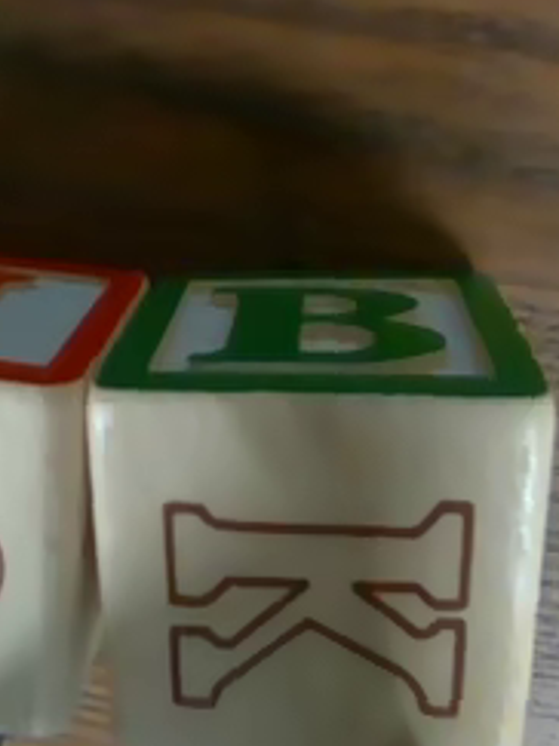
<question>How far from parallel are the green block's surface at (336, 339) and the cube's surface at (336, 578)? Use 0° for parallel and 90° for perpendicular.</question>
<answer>87°</answer>
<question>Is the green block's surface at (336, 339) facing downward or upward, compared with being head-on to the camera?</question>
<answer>up</answer>
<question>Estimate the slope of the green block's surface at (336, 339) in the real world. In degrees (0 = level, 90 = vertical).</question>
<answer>89°</answer>
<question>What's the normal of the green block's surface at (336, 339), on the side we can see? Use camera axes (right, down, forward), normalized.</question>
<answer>(0.01, -0.93, -0.36)</answer>
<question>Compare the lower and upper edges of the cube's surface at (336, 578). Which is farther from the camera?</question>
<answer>lower</answer>
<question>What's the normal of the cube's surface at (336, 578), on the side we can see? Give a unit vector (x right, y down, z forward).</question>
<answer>(-0.03, 0.31, -0.95)</answer>
